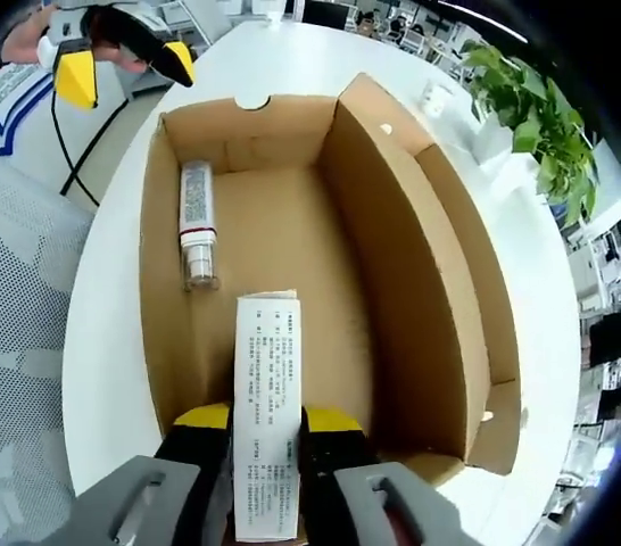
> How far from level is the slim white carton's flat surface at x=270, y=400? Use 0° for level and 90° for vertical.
7 deg
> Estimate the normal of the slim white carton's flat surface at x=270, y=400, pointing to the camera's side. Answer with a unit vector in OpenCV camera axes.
[0.22, -0.46, -0.86]
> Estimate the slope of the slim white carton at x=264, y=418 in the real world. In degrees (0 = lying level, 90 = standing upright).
7 deg
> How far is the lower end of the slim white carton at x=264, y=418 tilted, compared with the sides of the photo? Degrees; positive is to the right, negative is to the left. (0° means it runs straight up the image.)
-1
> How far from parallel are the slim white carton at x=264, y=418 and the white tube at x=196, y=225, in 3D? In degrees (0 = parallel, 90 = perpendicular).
16 deg
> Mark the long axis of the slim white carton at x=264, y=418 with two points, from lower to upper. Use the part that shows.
x=262, y=542 and x=267, y=289
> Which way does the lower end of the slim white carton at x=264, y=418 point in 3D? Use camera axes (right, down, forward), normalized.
[0.06, 0.88, -0.46]
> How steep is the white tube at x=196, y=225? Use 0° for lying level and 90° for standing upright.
6 deg
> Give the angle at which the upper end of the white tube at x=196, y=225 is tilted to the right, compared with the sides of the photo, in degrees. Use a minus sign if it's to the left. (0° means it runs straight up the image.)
-3
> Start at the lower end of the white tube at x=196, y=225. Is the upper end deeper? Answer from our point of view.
Yes
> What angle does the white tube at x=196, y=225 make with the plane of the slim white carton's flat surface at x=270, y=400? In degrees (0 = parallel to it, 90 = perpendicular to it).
12 deg
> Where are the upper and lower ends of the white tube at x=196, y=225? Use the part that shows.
x=195, y=161 and x=201, y=289
